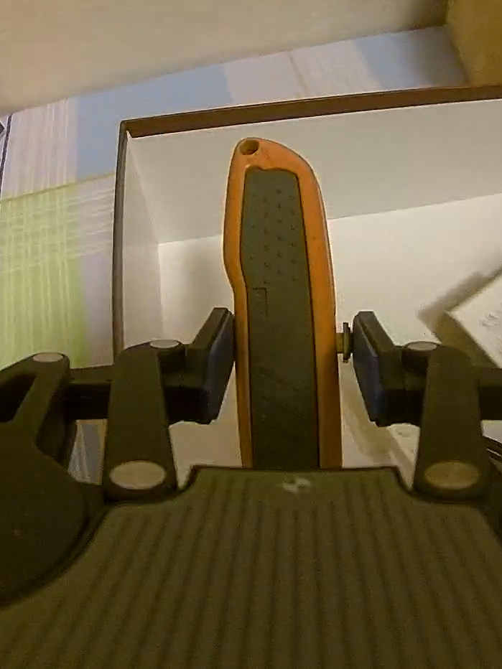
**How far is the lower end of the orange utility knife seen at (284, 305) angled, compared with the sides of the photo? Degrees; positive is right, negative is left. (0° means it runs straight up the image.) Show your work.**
Ends: lower (300, 472); upper (268, 136)
Result: 5

